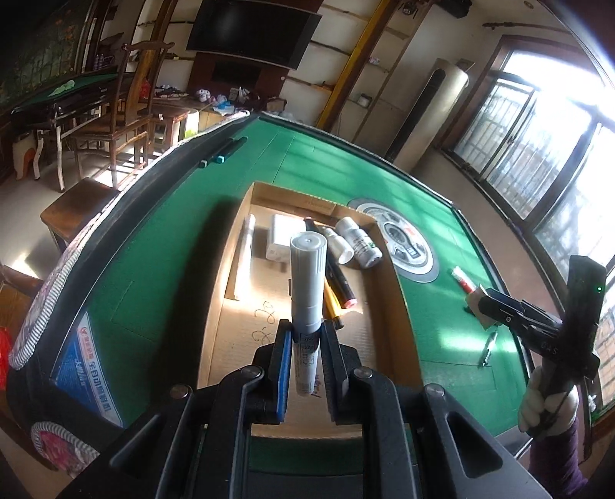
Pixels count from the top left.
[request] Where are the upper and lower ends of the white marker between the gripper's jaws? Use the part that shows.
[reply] <309, 231> and <305, 395>
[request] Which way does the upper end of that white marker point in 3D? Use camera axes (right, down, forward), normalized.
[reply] (0.01, -0.91, -0.42)
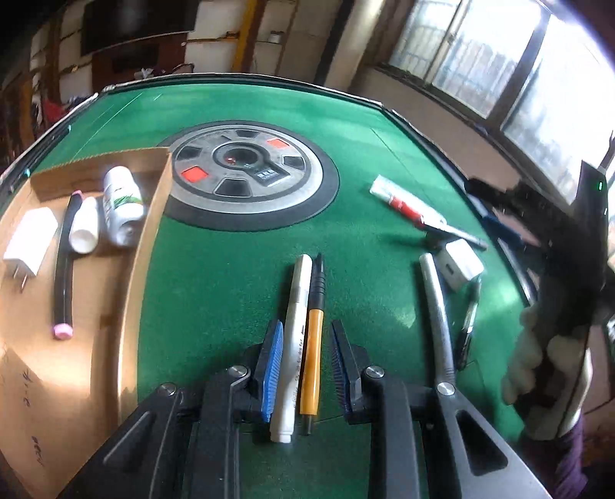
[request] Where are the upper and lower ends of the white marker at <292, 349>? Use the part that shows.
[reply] <304, 254> and <281, 442>
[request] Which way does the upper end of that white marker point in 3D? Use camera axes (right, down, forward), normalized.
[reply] (0.08, -0.75, 0.66)
